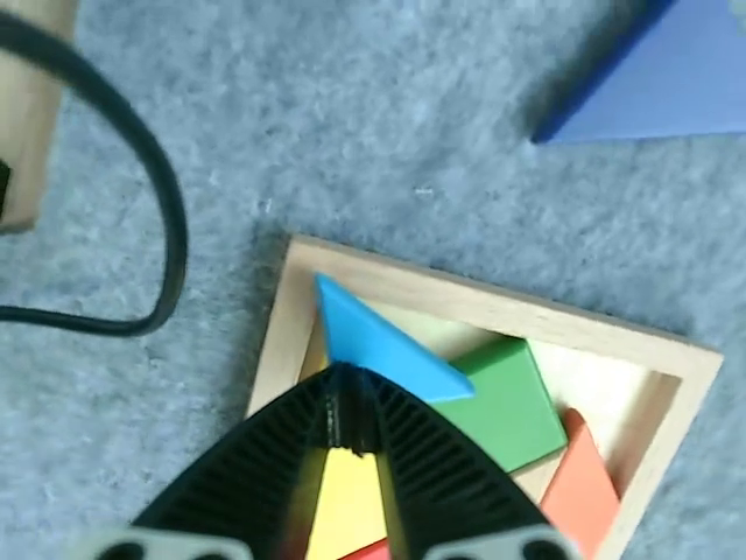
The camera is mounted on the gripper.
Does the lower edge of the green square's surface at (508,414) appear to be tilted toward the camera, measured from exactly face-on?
no
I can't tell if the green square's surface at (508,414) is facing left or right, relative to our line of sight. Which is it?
right
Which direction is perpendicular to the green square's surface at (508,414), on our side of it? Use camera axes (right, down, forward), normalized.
(0.10, 0.32, -0.94)
